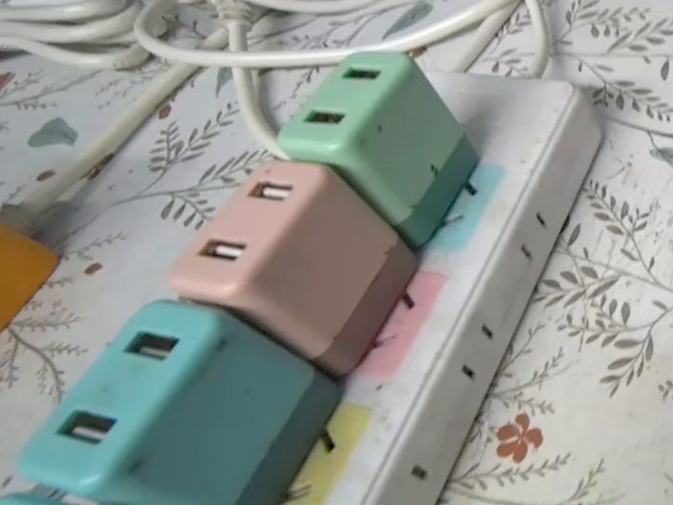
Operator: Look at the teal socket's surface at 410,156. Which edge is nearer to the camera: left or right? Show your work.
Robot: Normal (right, down, forward): x=0.68, y=0.16, z=-0.72
Result: Left
